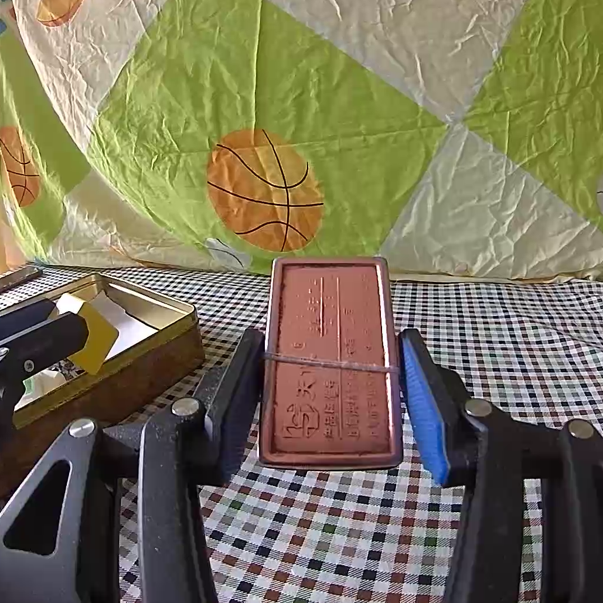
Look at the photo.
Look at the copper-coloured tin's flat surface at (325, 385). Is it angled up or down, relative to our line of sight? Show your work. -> Normal (right, down, forward): [-0.08, -0.47, -0.88]
Result: up
